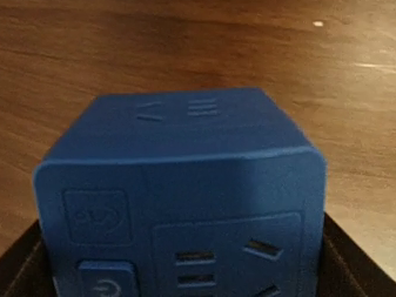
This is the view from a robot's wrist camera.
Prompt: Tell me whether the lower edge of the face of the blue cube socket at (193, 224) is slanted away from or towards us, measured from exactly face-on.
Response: away

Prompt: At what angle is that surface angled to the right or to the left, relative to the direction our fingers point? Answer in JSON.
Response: {"direction": "right", "degrees": 1}

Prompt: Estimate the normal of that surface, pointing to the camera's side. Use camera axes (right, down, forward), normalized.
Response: (0.04, 0.31, -0.95)

